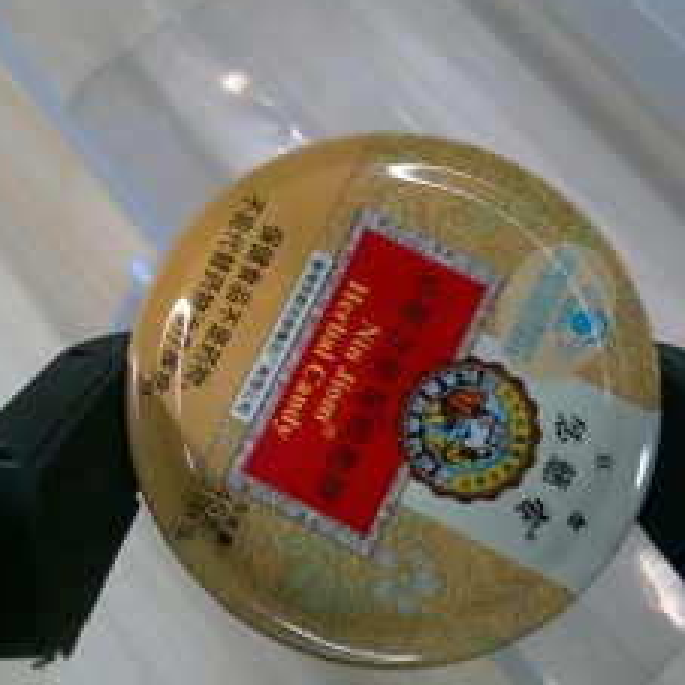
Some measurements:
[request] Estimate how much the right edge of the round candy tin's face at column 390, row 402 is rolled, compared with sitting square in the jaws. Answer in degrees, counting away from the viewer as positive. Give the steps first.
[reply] Normal (right, down, forward): (0.02, -0.09, -1.00)
Line between the fingertips: (1.00, 0.01, 0.05)
Result: -2
